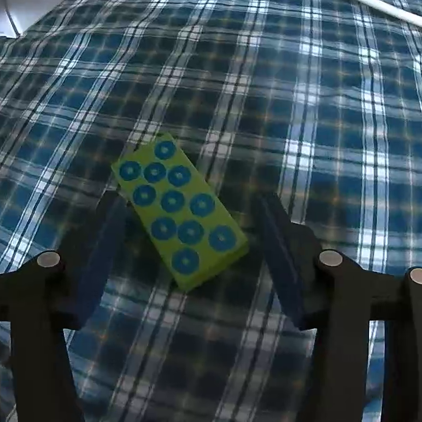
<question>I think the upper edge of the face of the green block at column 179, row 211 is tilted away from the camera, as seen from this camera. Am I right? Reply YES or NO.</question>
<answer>YES</answer>
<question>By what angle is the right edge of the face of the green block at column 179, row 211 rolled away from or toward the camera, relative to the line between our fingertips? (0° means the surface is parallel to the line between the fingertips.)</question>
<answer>8° toward the camera</answer>
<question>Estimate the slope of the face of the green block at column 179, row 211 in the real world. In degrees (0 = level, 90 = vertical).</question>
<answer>1°</answer>
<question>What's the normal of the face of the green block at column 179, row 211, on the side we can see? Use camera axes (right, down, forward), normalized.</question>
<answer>[-0.09, -0.34, -0.94]</answer>
